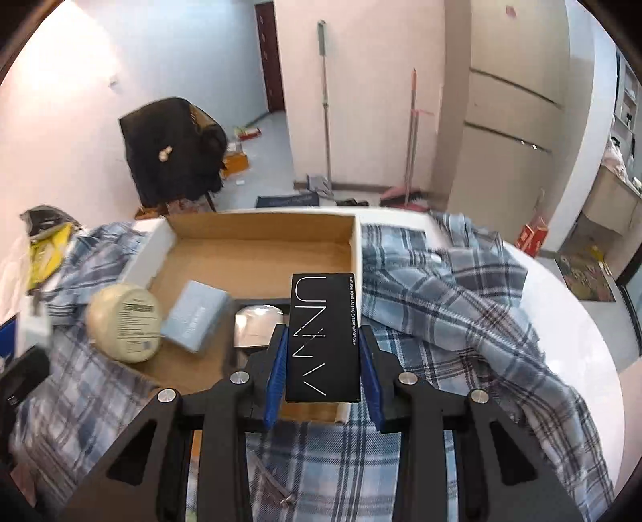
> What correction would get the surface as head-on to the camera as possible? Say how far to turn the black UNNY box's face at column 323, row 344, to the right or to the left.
Turn it 1° right
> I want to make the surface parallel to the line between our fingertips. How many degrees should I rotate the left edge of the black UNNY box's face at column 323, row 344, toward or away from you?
Turn it 2° toward me
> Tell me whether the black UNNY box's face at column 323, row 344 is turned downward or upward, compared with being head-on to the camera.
Up
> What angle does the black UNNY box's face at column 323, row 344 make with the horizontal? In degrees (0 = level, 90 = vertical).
6°
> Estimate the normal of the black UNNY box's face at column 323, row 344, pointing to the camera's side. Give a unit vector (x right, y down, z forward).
x=-0.03, y=-0.56, z=-0.83
